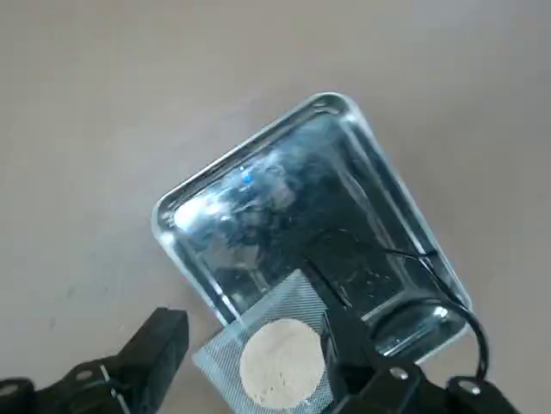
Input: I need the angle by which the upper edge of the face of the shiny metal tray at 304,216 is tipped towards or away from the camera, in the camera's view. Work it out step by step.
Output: Normal (right, down, forward): [0.06, 0.10, -0.99]
Result: 8° towards the camera.
